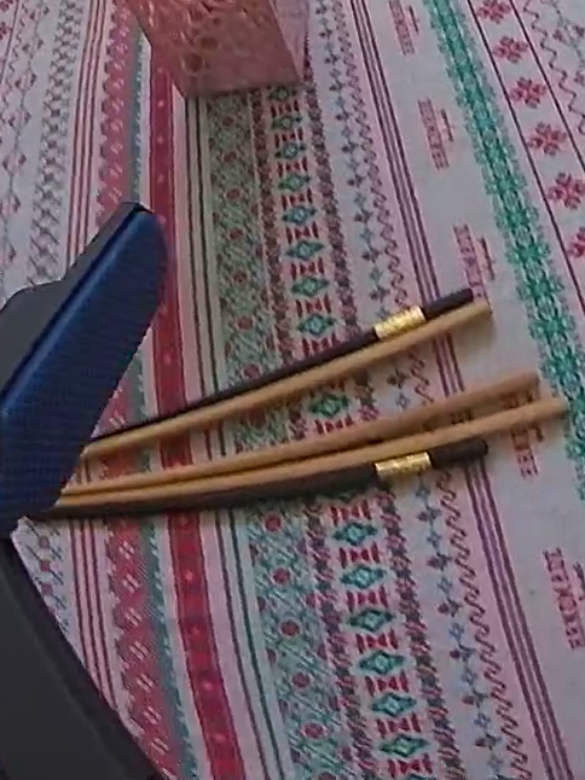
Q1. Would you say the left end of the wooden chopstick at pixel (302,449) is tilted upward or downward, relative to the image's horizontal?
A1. Down

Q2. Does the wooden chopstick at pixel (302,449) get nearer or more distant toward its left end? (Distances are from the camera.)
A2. More distant

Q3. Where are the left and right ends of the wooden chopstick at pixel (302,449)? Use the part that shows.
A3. (62,493) and (538,376)

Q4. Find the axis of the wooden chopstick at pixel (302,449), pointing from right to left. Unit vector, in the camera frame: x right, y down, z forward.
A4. (-0.93, 0.28, 0.23)

